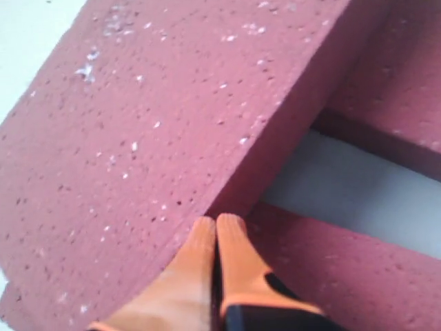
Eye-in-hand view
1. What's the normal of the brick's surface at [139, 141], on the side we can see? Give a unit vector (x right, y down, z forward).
[-0.38, -0.26, -0.89]
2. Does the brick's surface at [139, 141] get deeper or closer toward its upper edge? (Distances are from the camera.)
deeper
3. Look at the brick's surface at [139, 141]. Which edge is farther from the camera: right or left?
left
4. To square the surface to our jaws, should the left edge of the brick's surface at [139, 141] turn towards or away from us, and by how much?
turn it 24 degrees towards us
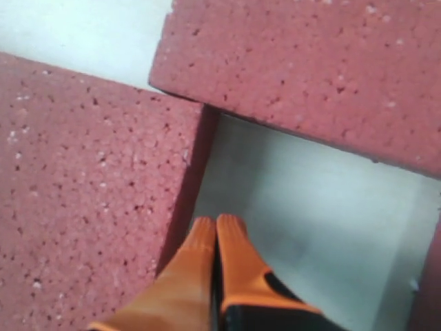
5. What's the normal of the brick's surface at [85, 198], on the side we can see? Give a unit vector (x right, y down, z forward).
[-0.10, 0.07, -0.99]
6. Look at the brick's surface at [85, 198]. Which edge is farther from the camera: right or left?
left
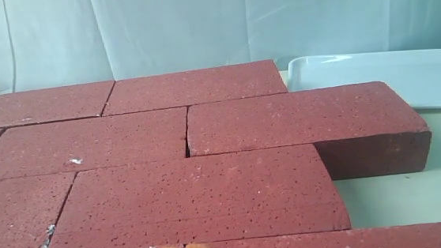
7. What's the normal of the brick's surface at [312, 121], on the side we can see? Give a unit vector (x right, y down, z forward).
[-0.09, -0.87, -0.48]
